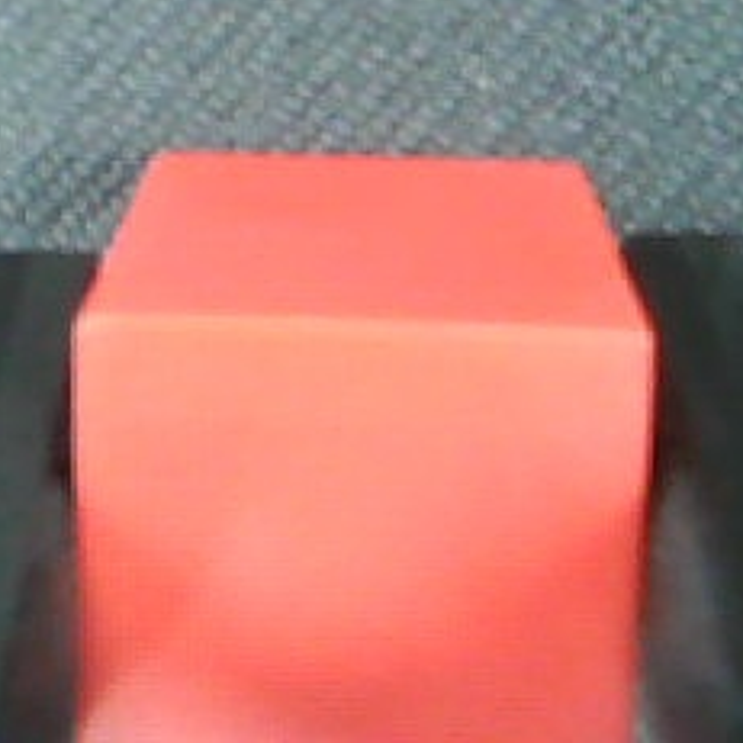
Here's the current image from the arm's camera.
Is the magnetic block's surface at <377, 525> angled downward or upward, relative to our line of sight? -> down
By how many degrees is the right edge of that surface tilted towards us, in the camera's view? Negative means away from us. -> -3
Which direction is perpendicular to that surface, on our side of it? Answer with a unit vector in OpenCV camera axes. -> x=0.04, y=0.42, z=-0.91
